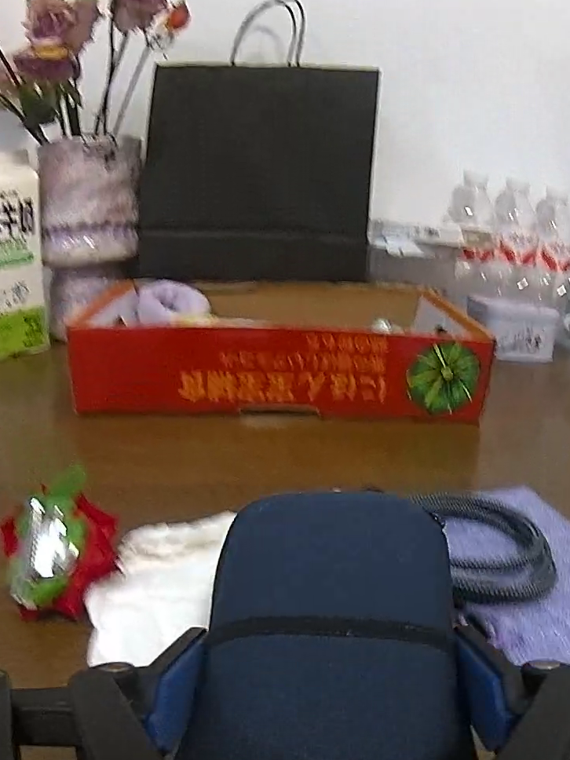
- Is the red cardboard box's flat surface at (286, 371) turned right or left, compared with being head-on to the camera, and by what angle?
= Right by 2°
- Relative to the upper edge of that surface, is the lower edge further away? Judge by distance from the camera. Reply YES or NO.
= YES
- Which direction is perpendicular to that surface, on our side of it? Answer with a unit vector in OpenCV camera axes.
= x=0.03, y=0.34, z=-0.94
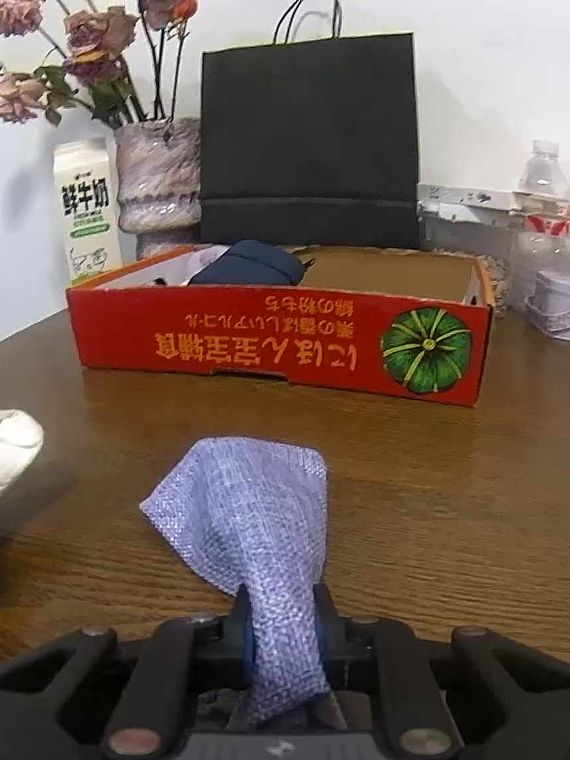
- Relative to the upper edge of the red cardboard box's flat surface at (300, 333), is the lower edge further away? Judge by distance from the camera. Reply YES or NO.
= YES
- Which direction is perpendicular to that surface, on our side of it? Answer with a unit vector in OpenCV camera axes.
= x=-0.32, y=0.41, z=-0.85
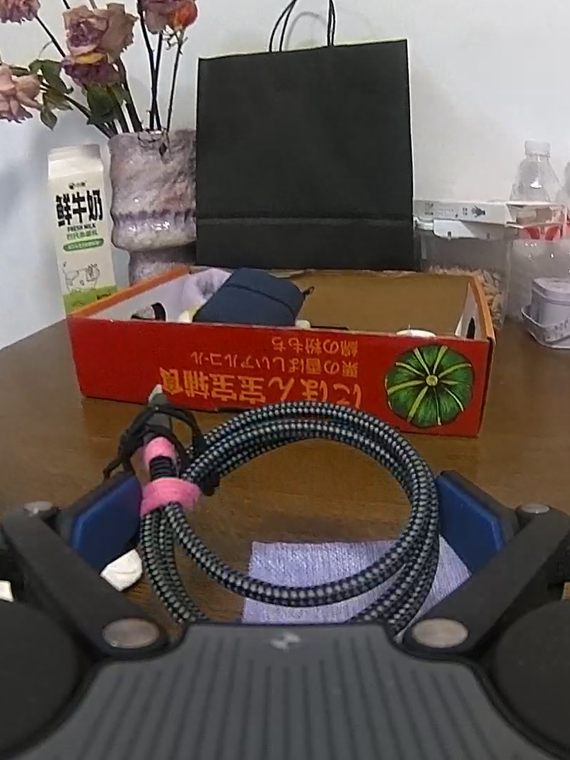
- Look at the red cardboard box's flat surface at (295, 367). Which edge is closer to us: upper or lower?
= Upper
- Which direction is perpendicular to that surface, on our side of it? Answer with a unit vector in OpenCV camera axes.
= x=-0.28, y=0.40, z=-0.87
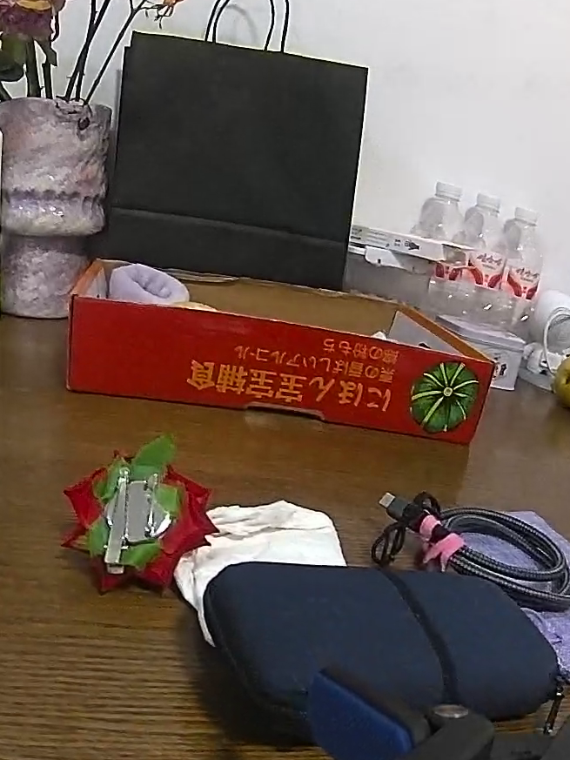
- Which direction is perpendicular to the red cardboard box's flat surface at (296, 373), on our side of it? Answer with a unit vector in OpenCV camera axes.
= x=0.17, y=0.34, z=-0.92
